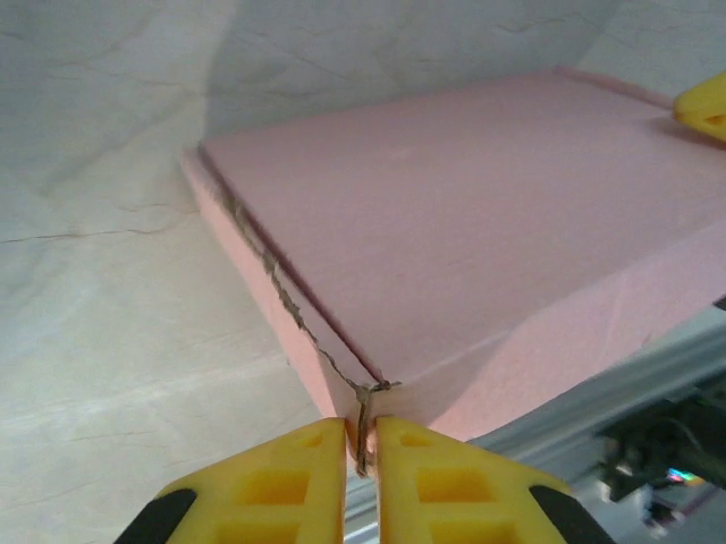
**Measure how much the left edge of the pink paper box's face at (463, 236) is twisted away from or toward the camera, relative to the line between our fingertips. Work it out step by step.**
Normal (right, down, forward): x=0.01, y=-0.76, z=-0.65
Line between the fingertips: x=1.00, y=-0.01, z=0.01
Result: Toward the camera by 1 degree.

